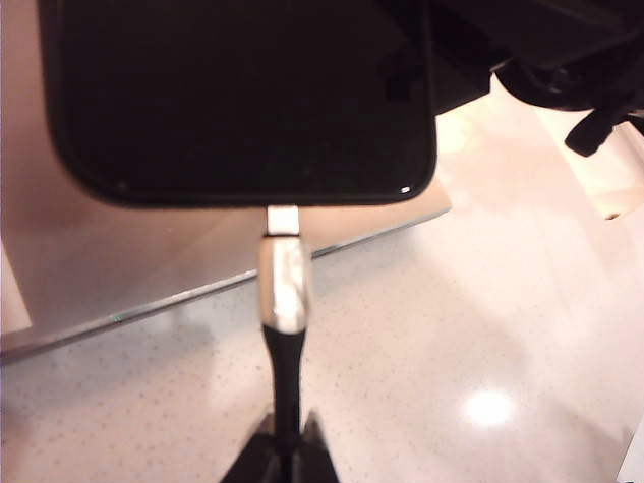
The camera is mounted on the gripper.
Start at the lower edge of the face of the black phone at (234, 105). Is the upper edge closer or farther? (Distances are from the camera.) Farther.
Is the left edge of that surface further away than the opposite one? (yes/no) No.
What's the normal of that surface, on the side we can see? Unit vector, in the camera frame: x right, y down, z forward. [0.46, -0.08, -0.88]
